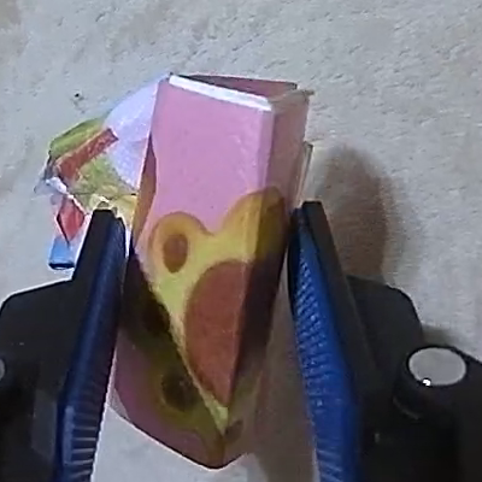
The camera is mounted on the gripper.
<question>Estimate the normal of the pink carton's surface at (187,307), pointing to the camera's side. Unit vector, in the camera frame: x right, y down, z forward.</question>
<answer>(-0.53, 0.24, -0.81)</answer>
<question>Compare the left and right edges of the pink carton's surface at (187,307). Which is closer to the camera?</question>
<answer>right</answer>
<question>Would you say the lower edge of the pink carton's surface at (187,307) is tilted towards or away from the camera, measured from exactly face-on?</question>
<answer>away</answer>
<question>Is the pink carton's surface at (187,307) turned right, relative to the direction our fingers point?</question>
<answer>no</answer>
